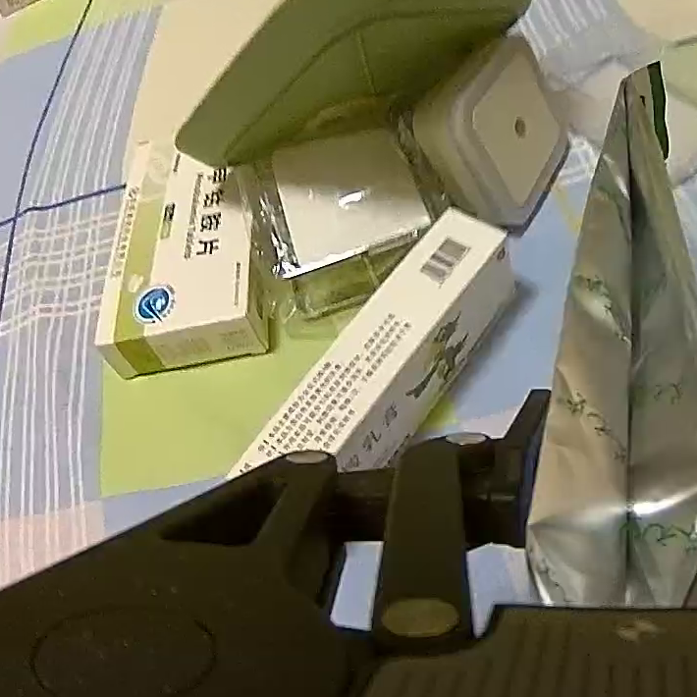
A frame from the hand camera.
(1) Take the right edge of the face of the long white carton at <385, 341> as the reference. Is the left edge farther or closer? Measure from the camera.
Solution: farther
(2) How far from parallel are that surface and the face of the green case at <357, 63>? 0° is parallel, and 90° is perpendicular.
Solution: 60°
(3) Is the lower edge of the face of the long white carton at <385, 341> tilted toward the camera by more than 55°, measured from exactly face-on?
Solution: no
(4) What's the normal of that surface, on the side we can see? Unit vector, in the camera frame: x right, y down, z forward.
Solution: (-0.28, -0.52, -0.81)
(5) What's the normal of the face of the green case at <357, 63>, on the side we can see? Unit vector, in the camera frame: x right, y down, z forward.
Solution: (0.45, 0.89, -0.11)
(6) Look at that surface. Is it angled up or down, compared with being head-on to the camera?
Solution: down
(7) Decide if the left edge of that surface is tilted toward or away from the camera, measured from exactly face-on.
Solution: toward
